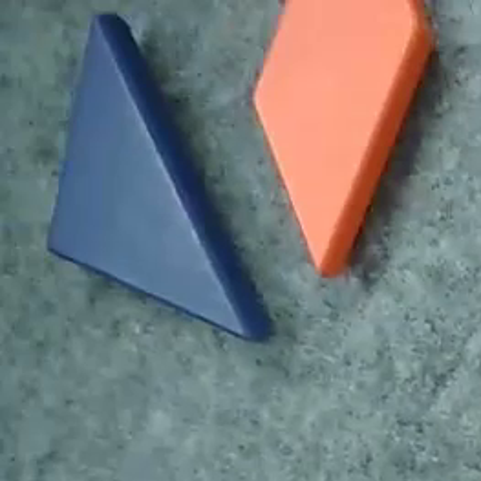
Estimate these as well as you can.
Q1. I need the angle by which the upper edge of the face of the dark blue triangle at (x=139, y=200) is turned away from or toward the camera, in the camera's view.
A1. 3° away from the camera.

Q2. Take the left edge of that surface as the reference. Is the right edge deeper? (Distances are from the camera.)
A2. Nope.

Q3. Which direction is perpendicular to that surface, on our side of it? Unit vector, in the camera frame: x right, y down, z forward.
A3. (-0.53, -0.02, -0.85)

